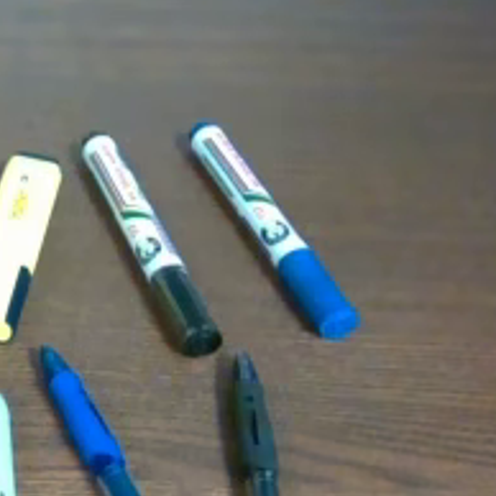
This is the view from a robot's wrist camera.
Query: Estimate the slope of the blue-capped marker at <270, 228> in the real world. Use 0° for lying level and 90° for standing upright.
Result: 1°
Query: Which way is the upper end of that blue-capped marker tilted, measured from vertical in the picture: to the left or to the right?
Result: Left
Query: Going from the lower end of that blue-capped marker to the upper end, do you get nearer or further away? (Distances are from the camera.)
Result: Further away
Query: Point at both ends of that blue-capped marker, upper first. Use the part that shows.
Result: <198, 125> and <346, 336>
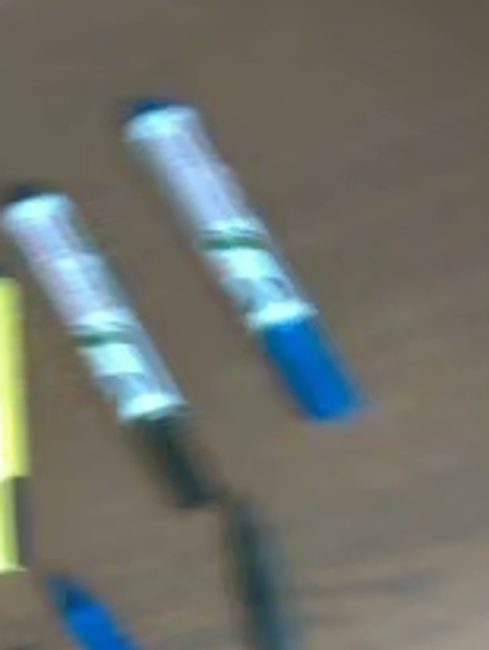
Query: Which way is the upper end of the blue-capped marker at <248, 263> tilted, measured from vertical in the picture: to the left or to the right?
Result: Left
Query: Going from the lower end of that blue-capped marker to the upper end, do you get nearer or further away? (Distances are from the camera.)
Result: Further away
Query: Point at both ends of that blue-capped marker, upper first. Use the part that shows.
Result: <146, 98> and <344, 419>
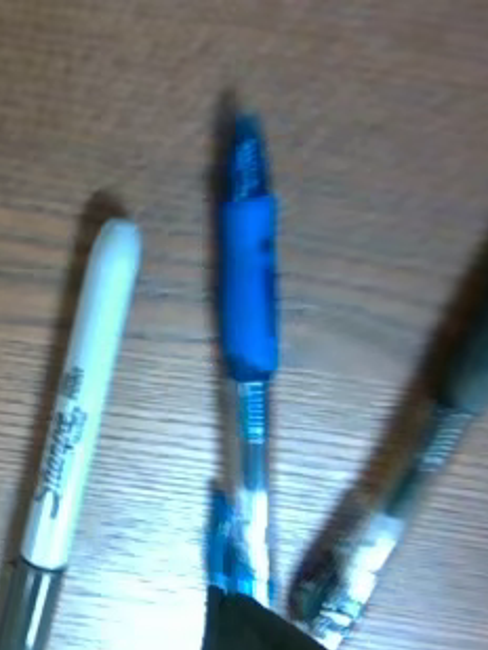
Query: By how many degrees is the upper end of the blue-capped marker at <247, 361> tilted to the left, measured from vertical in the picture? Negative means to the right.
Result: -1
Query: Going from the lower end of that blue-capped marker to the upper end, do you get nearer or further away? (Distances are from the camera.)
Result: Nearer
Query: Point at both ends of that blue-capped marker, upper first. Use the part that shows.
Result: <250, 115> and <242, 603>
